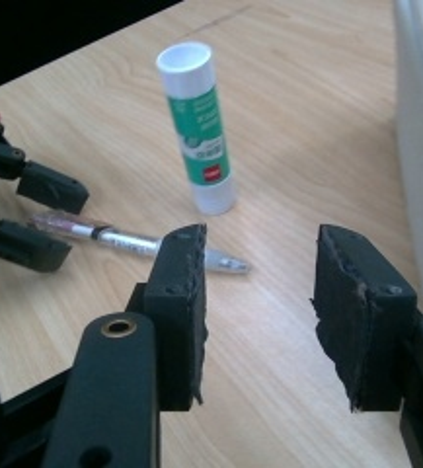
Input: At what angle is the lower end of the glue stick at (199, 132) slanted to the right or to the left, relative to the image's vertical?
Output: right by 13°
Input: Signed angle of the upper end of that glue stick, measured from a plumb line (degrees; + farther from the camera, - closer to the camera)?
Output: 0
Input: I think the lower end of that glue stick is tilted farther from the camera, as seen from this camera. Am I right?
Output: yes
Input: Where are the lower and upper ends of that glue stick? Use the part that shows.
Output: (218, 214) and (179, 43)
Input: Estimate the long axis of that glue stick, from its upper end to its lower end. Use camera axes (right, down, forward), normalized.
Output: x=0.16, y=0.63, z=0.76
